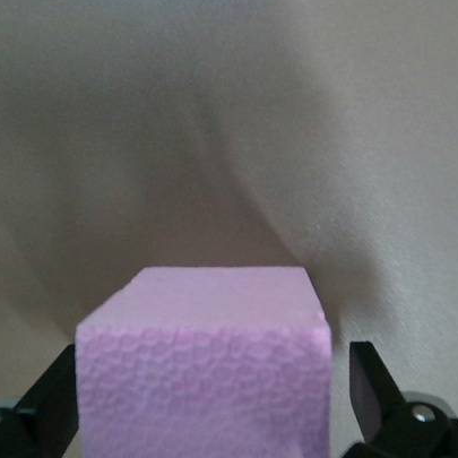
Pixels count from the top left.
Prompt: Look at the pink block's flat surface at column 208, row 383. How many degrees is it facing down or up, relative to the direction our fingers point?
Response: 5° up.

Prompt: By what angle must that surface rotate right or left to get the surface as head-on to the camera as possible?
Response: Turn it 6° right.

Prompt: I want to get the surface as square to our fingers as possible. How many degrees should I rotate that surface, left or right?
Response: Turn it 1° right.

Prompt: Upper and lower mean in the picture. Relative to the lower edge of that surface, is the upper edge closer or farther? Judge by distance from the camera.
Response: Closer.

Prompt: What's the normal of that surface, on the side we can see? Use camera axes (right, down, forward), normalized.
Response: x=-0.05, y=0.11, z=-0.99

